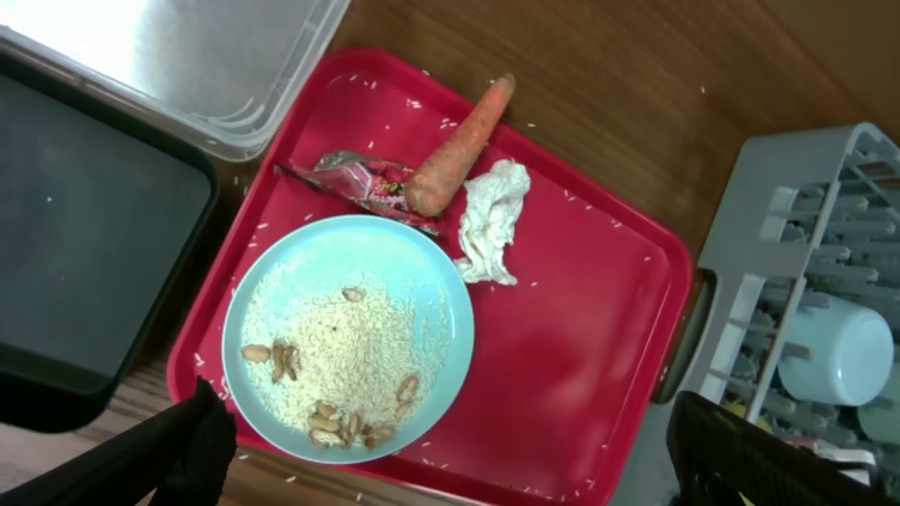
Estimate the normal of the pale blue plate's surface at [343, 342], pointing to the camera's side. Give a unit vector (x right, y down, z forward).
(0.35, 0.02, -0.94)
